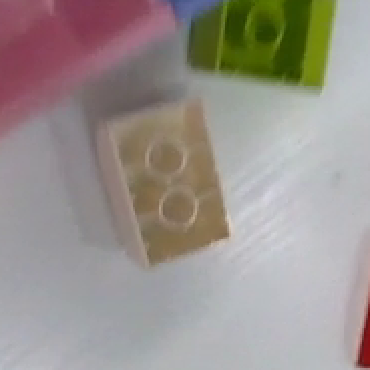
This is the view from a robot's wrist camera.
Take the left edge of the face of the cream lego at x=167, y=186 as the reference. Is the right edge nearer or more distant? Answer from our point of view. more distant
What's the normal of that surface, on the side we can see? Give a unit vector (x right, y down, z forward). [0.32, 0.13, -0.94]
